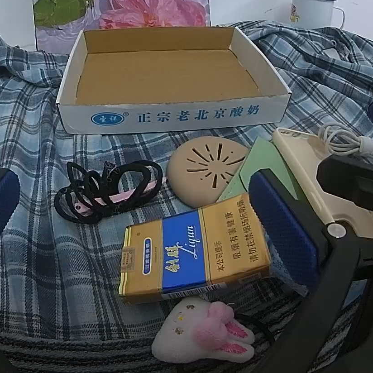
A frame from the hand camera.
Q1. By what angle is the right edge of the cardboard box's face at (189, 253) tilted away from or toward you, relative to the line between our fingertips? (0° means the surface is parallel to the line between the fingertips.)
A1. toward by 25°

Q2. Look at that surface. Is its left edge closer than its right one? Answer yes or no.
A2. no

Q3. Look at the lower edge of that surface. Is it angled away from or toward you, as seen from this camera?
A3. toward

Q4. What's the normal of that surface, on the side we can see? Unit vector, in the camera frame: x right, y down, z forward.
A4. [-0.30, -0.61, -0.73]

